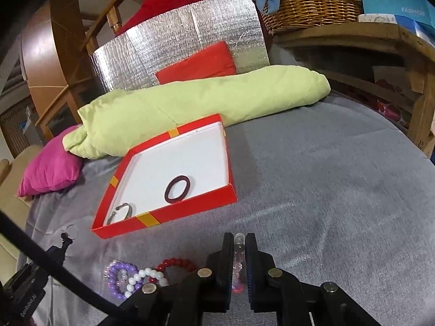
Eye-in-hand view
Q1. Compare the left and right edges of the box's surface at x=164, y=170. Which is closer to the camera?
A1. the right edge

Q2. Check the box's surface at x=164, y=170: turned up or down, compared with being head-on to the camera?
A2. up

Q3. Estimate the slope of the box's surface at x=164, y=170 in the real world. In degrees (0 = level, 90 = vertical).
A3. 2 degrees

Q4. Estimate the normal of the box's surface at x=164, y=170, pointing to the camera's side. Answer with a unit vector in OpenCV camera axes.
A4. x=-0.32, y=-0.77, z=-0.55

